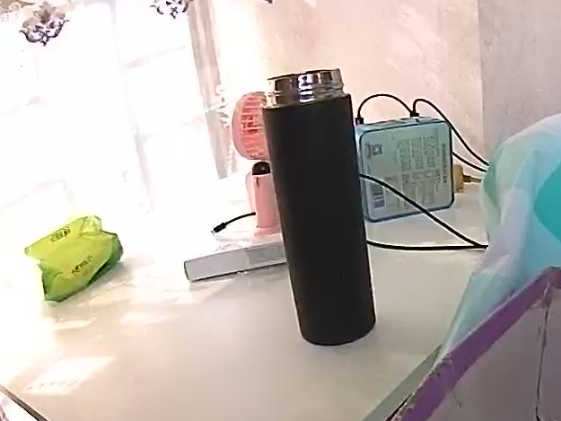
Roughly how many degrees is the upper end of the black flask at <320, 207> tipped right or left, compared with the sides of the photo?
8 degrees left
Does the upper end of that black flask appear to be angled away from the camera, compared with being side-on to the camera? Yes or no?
no
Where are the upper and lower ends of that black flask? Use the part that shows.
<303, 72> and <340, 344>
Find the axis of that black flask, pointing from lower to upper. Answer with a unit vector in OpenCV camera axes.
(-0.17, -0.95, -0.27)
